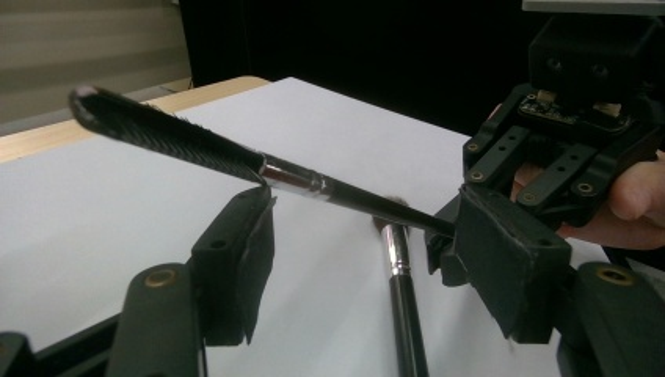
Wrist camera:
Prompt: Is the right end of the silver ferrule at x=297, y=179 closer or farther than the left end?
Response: farther

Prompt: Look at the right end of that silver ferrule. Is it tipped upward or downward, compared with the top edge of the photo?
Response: down

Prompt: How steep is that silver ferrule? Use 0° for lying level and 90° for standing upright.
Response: 30°

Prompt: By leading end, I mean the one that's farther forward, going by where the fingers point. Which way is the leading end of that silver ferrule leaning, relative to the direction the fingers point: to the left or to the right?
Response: right

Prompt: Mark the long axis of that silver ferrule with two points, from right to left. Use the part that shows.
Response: x=332, y=190 and x=261, y=168

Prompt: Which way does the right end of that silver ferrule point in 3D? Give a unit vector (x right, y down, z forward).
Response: (0.67, 0.21, 0.71)

